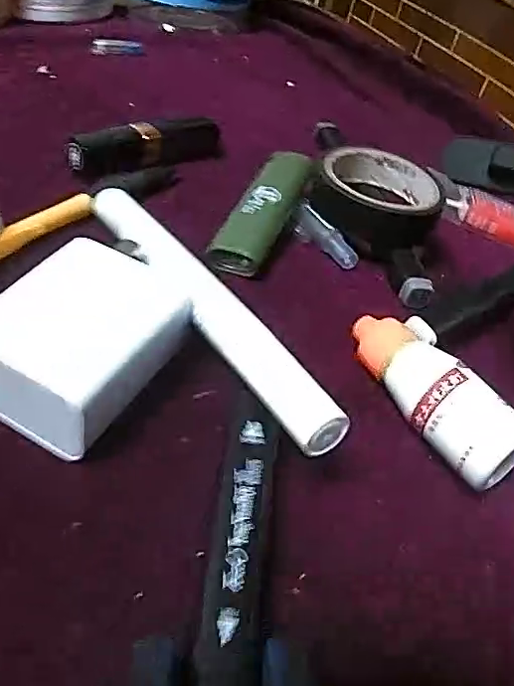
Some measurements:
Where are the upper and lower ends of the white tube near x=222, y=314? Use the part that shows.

x=104, y=187 and x=334, y=447

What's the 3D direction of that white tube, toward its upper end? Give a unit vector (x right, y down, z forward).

(-0.56, -0.64, 0.53)

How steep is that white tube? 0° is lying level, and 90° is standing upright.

3 deg

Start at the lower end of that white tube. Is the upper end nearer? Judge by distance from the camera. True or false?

False

